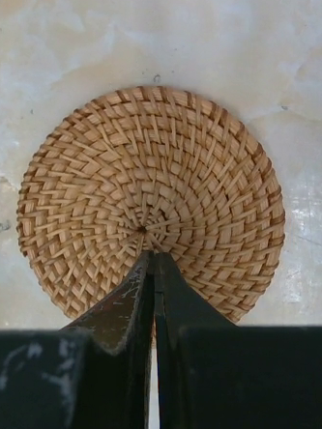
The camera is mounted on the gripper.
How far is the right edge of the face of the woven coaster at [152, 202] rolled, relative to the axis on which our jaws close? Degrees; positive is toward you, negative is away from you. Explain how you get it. Normal (right, down, forward): (-0.11, 0.21, -0.97)
Line between the fingertips: (1.00, 0.01, 0.00)
Result: 6
